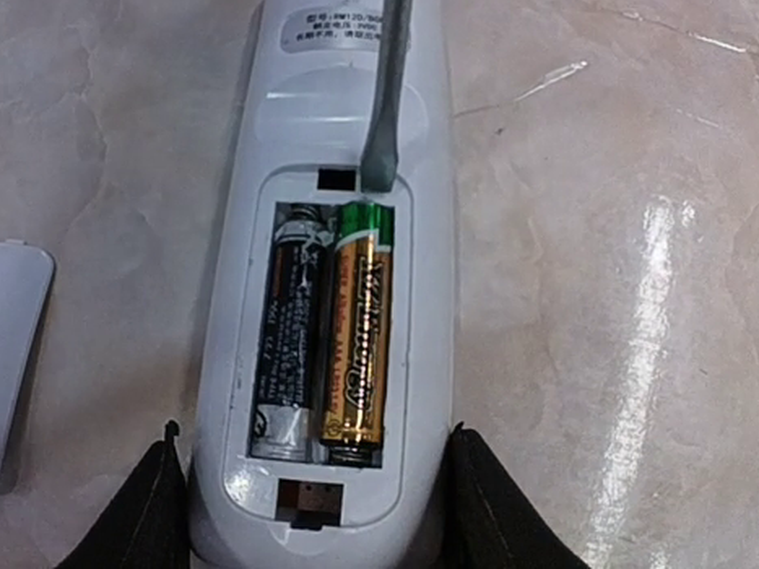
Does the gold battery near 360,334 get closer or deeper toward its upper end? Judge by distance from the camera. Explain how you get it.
Ends: upper 368,203; lower 350,464
Axis, lower to upper (right, down, forward): x=0.05, y=-0.96, z=0.29
Result: Deeper
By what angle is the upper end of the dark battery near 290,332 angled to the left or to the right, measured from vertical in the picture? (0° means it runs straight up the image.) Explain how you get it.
Ends: upper 302,204; lower 278,459
Result: Right by 5 degrees
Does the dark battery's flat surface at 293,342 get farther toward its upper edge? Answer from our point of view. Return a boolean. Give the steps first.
Normal (right, down, forward): x=0.02, y=-0.29, z=-0.96
Result: True
